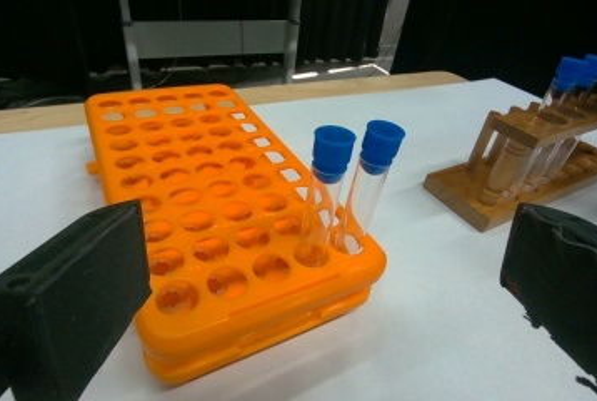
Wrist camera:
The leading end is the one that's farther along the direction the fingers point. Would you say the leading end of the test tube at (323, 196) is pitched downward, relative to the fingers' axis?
yes
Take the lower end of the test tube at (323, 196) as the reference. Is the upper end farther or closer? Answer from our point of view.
closer
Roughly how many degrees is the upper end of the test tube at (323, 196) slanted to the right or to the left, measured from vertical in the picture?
13 degrees to the right
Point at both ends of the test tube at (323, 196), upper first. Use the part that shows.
(338, 126) and (307, 266)
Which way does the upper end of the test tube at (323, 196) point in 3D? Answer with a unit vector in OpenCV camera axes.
(0.12, -0.74, -0.66)
